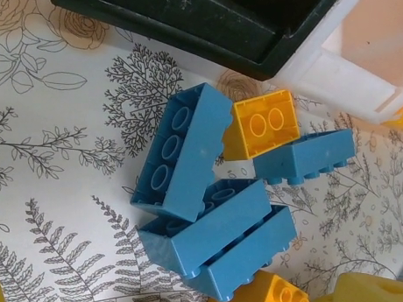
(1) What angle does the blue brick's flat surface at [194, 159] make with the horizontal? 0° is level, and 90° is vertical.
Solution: 1°
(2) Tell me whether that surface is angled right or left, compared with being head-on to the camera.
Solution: right
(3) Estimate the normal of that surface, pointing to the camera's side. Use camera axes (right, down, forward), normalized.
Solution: (0.60, -0.08, -0.80)
